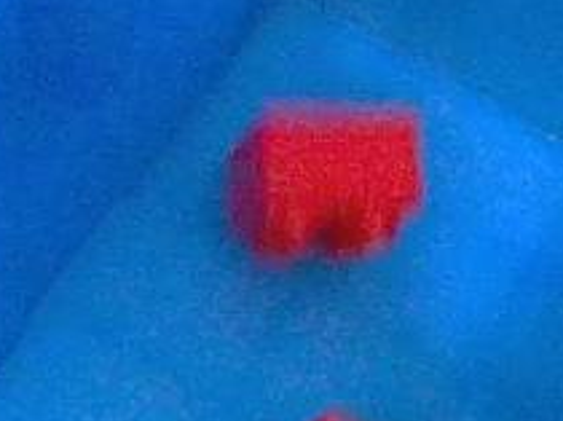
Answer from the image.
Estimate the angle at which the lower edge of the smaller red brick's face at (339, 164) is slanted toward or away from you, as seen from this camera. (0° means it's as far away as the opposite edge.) 26 deg toward me
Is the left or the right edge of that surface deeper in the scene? the right edge
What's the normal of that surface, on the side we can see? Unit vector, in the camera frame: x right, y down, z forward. [0.22, -0.39, -0.90]
